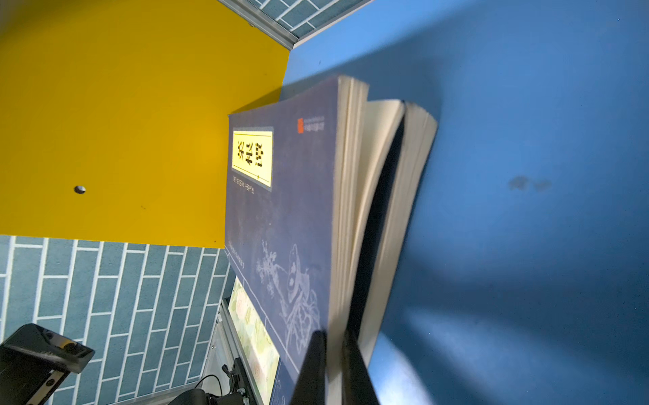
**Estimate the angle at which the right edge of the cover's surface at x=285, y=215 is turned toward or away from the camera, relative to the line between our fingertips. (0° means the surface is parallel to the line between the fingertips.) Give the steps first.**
Normal (right, down, forward): x=-0.84, y=0.01, z=-0.55
Line between the fingertips: x=1.00, y=0.00, z=-0.01
Result: 56 deg toward the camera

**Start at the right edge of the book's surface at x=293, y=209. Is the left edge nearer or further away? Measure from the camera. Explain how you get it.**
Normal (right, down, forward): x=-0.84, y=0.01, z=-0.55
Result: further away

